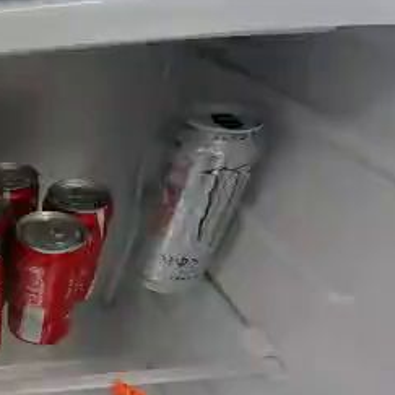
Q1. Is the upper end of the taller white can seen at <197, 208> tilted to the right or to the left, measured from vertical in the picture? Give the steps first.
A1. Ends: upper <237, 108>; lower <162, 294>
Result: right

